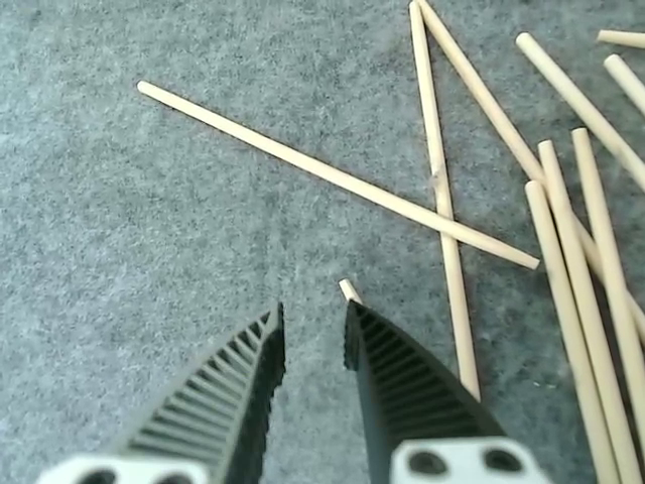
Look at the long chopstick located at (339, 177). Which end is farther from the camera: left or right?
left
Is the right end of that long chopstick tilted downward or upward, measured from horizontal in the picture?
down
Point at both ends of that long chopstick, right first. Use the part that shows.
(537, 267) and (137, 85)
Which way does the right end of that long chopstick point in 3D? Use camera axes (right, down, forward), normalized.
[0.84, 0.44, -0.33]
